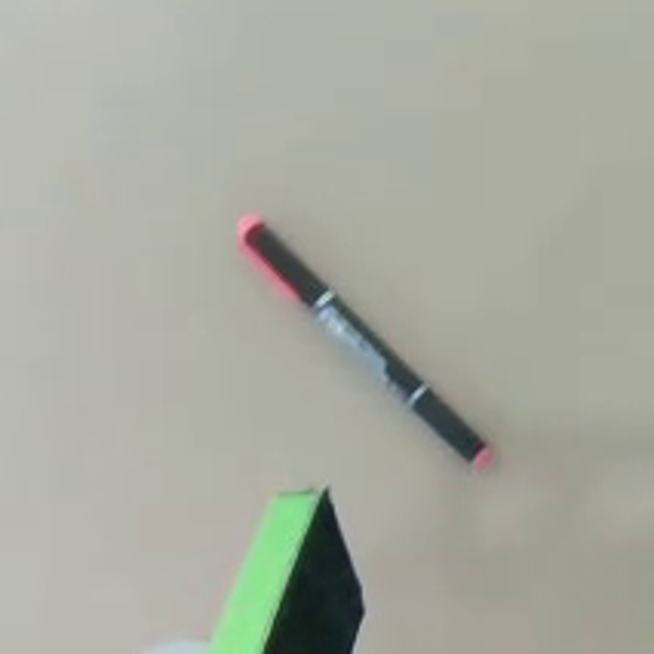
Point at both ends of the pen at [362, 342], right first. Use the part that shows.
[488, 460] and [240, 220]
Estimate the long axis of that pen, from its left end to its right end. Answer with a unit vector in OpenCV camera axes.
(0.68, 0.67, -0.30)
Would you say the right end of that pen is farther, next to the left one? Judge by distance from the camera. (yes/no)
no
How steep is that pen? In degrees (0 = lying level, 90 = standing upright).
1°
